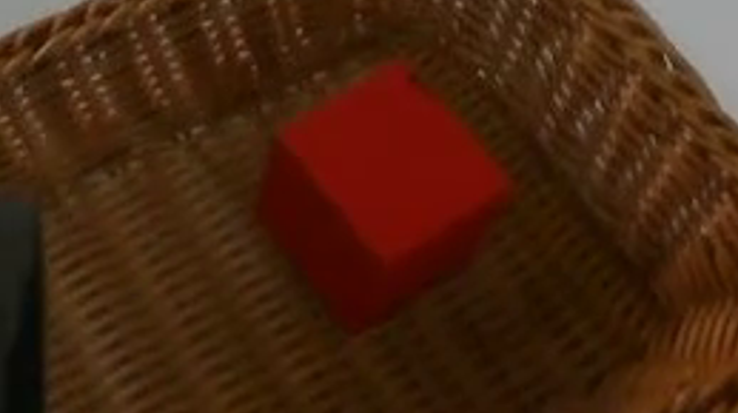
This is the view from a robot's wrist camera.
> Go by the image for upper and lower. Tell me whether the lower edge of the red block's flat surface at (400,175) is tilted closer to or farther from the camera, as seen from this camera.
closer
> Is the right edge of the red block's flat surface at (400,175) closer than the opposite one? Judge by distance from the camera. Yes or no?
no
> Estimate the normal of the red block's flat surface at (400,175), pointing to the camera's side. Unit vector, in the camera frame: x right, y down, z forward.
x=0.18, y=-0.45, z=-0.87
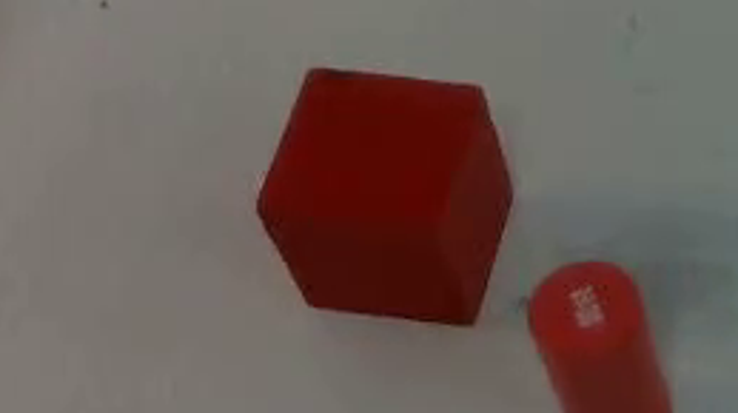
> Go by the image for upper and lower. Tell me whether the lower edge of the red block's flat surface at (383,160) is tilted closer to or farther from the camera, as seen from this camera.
closer
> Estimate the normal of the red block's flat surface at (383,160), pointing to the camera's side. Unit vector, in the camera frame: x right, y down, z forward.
x=-0.24, y=-0.56, z=-0.79
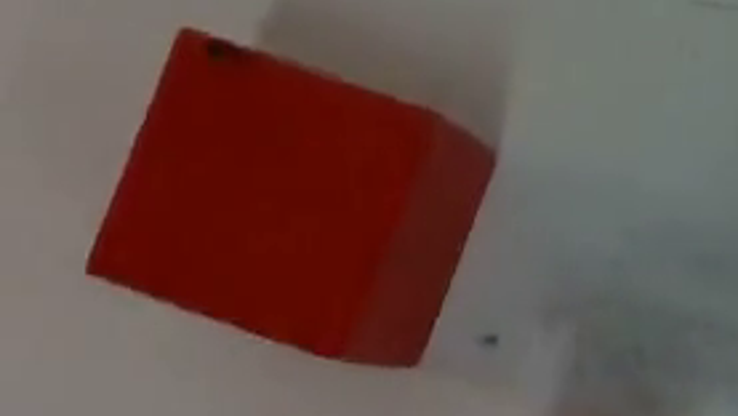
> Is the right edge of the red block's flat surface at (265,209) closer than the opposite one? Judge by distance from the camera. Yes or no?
yes
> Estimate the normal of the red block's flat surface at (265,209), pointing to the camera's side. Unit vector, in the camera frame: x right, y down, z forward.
x=-0.31, y=-0.15, z=-0.94
